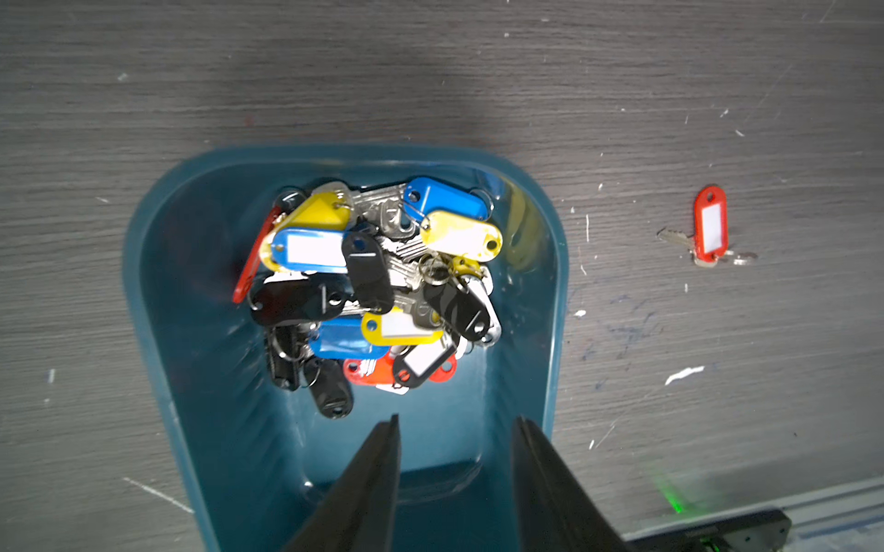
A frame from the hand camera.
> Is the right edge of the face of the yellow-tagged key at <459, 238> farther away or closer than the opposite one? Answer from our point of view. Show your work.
Normal (right, down, forward): x=0.19, y=0.27, z=-0.94
Result: Farther away
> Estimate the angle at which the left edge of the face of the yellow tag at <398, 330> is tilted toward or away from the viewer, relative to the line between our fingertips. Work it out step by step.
Normal (right, down, forward): x=0.15, y=0.20, z=-0.97
Line between the fingertips: x=1.00, y=0.00, z=-0.02
Result: Toward the viewer by 10°
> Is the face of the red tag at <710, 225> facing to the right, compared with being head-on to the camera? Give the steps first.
Normal (right, down, forward): x=0.12, y=0.30, z=-0.95
Result: Yes
